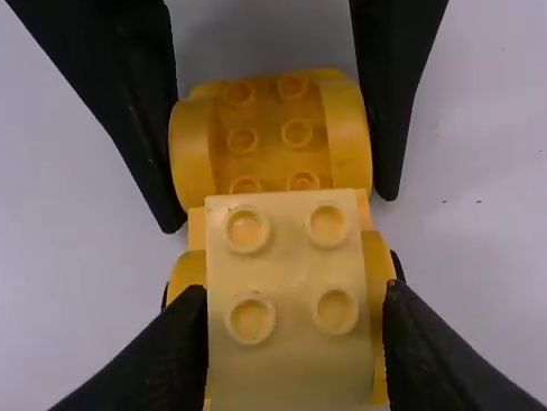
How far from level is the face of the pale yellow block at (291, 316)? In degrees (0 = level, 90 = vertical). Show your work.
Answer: Normal (right, down, forward): x=0.00, y=-0.08, z=-1.00
Up: x=-0.10, y=-0.29, z=-0.95
Result: 13°
